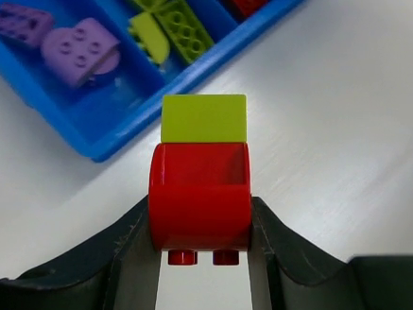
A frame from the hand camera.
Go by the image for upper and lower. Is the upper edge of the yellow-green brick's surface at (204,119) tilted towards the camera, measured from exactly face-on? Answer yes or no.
No
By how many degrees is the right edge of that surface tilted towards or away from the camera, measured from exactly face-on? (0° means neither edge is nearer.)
Towards by 1°
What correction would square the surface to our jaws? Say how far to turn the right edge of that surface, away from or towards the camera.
Turn it towards the camera by 2°
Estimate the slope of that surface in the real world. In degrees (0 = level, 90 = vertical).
19°
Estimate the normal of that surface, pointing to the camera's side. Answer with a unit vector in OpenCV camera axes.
(-0.01, -0.37, -0.93)
